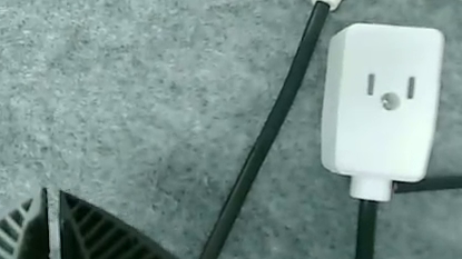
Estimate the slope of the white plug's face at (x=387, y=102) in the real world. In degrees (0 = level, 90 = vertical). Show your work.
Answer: Normal (right, down, forward): (0.14, 0.02, -0.99)
Up: (0.16, -0.20, -0.97)
Result: 13 degrees
